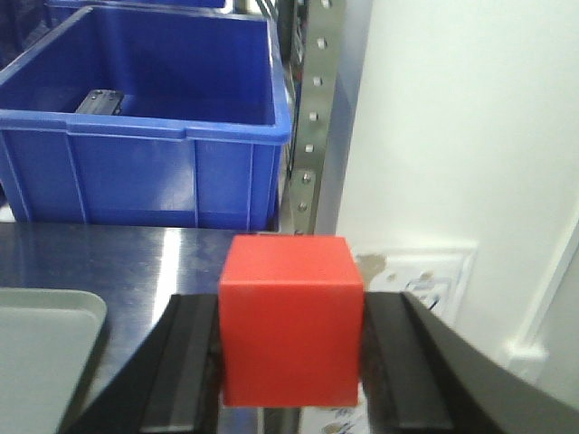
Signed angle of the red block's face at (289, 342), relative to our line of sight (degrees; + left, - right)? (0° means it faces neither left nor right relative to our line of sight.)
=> -5
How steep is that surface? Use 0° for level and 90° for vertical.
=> 81 deg
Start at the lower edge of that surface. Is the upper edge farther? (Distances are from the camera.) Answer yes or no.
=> No
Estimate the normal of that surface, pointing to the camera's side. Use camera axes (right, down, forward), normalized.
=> x=0.07, y=0.32, z=-0.94
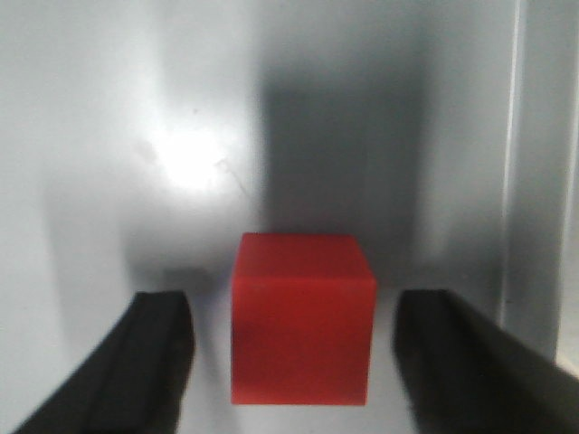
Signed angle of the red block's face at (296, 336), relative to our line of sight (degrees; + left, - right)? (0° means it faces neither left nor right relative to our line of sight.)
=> 0
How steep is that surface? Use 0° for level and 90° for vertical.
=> 2 deg
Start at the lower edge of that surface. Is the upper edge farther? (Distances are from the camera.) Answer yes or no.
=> No
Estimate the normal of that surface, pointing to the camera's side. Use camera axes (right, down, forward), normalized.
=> x=-0.02, y=0.25, z=-0.97
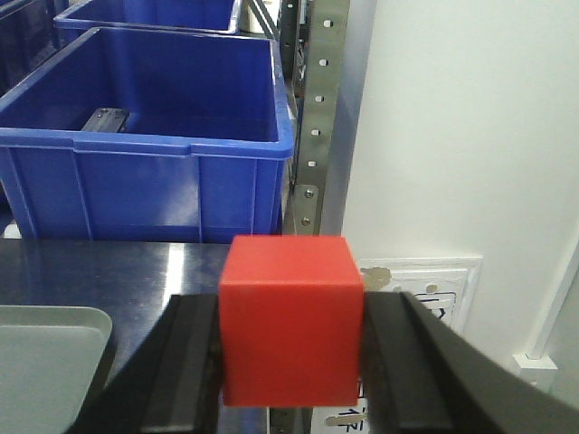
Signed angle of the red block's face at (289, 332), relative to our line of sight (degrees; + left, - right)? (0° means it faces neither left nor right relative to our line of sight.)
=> -7
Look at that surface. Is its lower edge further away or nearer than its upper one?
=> Further away
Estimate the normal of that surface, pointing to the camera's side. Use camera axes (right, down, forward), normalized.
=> x=0.09, y=0.45, z=-0.89
